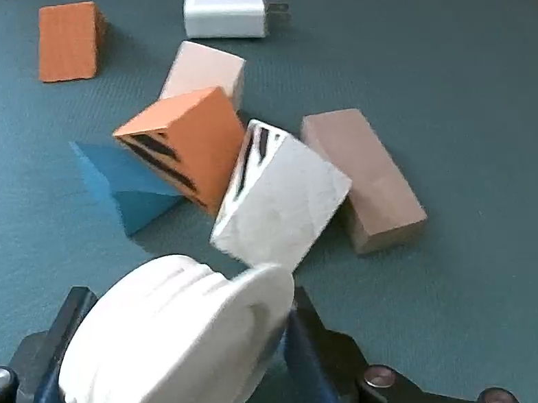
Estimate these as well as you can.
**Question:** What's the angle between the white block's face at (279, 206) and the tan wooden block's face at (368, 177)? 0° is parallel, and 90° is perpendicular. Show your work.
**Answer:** Normal (right, down, forward): (0.24, 0.21, -0.95)
Other normal: (0.10, -0.55, -0.83)
Result: 46 degrees

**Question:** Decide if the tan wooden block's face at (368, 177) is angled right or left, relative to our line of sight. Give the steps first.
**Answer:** Normal (right, down, forward): (0.10, -0.55, -0.83)
Result: right

